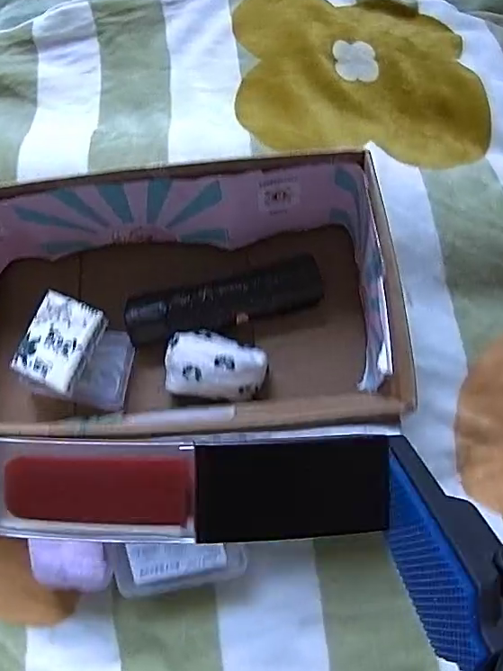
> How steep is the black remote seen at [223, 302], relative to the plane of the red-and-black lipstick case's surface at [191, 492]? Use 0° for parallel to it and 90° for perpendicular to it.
10°.
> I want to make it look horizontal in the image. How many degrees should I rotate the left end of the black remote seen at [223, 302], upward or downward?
Turn it 12° upward.
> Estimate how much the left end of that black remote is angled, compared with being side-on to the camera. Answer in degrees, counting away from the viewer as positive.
2
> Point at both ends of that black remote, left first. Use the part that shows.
[123, 324] and [323, 280]
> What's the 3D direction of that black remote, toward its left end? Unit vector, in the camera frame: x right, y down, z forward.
(-0.98, 0.21, 0.00)
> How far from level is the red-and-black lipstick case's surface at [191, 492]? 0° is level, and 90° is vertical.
8°.
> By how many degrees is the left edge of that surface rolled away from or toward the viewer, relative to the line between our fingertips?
0°.
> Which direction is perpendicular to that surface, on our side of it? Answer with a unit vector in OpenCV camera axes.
(0.12, -0.25, -0.96)
